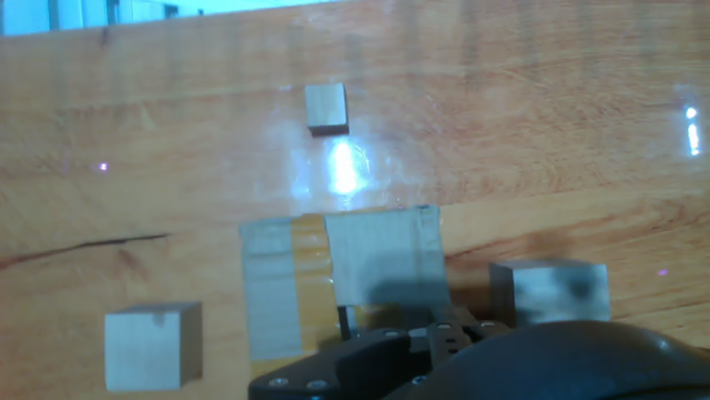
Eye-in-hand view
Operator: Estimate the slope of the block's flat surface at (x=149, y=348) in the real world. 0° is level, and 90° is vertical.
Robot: 1°
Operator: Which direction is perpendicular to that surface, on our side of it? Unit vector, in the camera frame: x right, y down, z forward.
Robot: (0.01, -0.07, -1.00)
